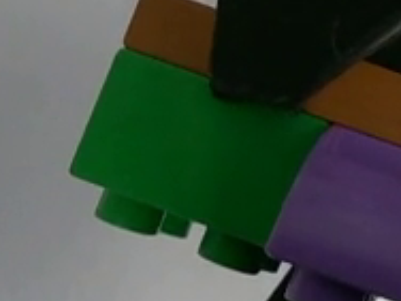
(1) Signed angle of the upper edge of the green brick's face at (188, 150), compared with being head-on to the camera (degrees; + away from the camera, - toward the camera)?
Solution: 4
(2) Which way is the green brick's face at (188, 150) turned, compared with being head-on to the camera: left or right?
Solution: left
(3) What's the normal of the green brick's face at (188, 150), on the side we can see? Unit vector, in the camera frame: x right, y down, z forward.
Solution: (-0.30, -0.06, -0.95)
